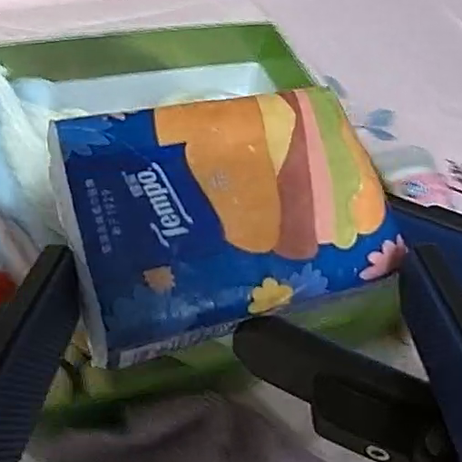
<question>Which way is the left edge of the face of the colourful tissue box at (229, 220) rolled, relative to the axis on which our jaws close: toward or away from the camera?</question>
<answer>Toward.</answer>
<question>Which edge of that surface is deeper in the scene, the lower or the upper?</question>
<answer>Upper.</answer>
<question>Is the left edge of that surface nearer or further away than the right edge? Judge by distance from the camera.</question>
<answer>Nearer.</answer>
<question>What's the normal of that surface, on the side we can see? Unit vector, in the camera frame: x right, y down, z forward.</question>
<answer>(0.26, -0.32, -0.91)</answer>
